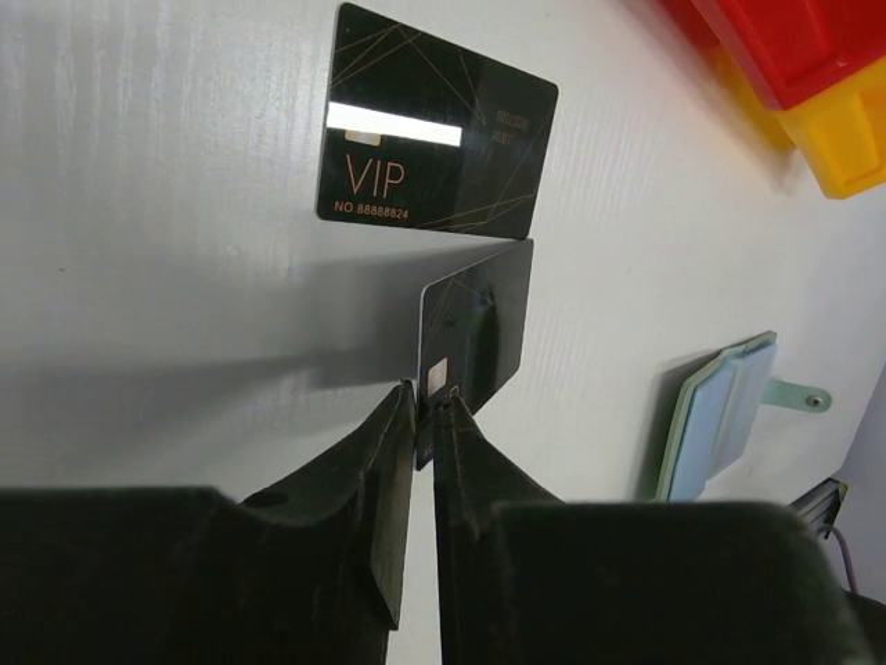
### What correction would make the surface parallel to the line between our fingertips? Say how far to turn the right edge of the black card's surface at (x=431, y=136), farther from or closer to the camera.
Turn it closer to the camera by 38 degrees.

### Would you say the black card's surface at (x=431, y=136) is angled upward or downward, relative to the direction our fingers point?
Up.

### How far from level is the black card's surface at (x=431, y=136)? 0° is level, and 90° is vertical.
0 degrees.

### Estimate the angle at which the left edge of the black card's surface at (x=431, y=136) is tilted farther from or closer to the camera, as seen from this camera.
Closer by 37 degrees.

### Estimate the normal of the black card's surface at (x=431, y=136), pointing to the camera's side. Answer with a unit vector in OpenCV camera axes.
(0.61, 0.31, -0.73)

